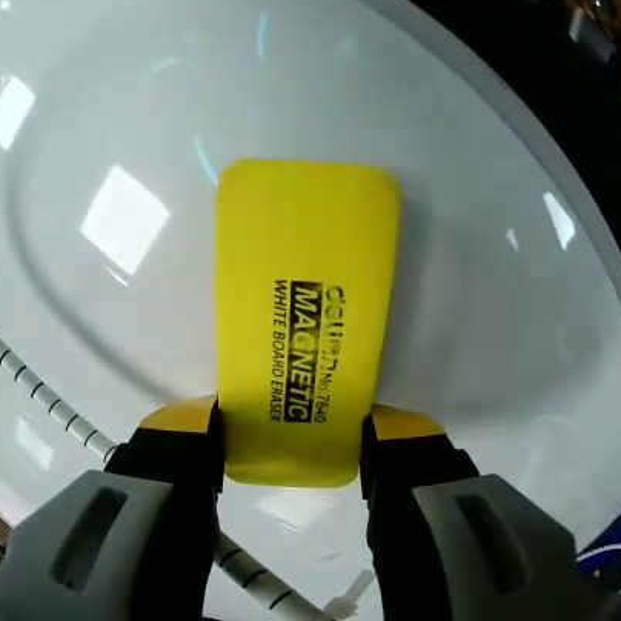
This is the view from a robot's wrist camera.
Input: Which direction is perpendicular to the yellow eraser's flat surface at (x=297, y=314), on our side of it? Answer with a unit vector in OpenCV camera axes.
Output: (0.03, 0.28, -0.96)
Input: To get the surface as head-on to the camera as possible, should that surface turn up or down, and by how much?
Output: turn it up by 17°
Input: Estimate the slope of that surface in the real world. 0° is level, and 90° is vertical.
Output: 1°
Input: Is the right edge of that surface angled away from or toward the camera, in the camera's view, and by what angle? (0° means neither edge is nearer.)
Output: 0°
